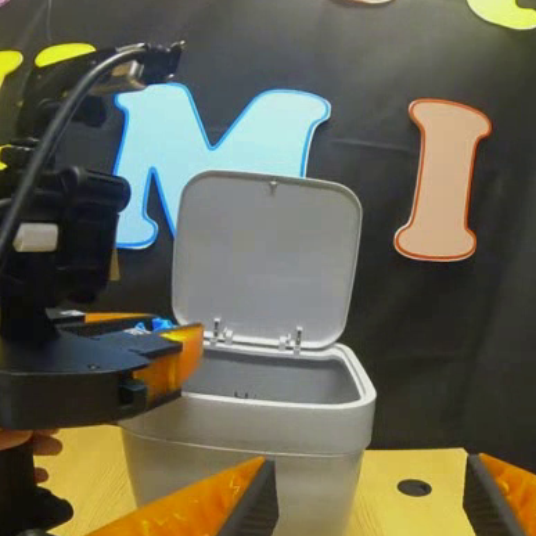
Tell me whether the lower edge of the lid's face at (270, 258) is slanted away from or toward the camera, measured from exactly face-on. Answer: away
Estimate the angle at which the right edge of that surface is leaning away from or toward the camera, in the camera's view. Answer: 0°
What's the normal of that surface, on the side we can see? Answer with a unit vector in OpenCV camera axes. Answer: x=-0.01, y=0.21, z=-0.98
